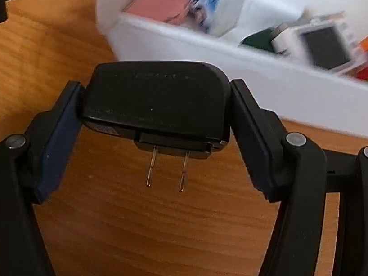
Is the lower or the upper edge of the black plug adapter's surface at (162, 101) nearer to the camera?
the lower edge
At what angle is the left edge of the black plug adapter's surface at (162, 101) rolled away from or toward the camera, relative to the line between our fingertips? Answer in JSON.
{"direction": "away", "degrees": 2}
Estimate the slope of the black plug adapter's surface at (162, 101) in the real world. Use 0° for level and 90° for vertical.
4°
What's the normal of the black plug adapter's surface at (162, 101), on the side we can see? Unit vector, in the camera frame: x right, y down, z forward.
x=0.06, y=-0.33, z=-0.94
